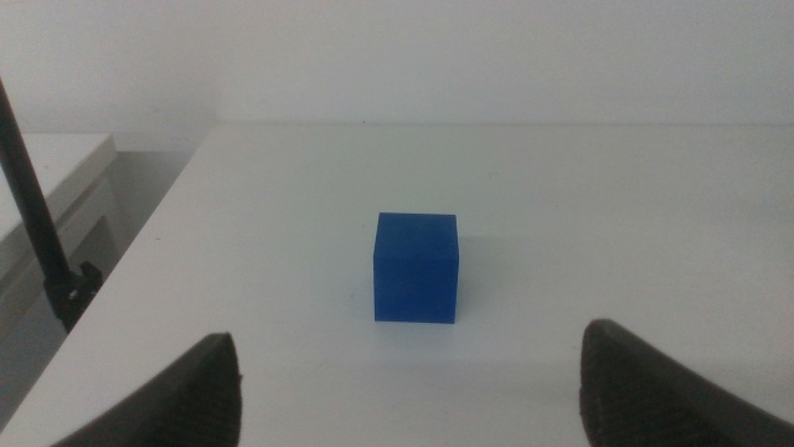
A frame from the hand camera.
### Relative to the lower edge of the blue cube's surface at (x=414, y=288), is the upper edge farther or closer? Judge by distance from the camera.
Closer

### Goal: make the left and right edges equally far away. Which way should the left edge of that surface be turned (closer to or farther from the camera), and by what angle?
Turn it closer to the camera by 3 degrees

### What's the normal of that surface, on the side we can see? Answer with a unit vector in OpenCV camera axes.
[-0.06, 0.59, -0.80]

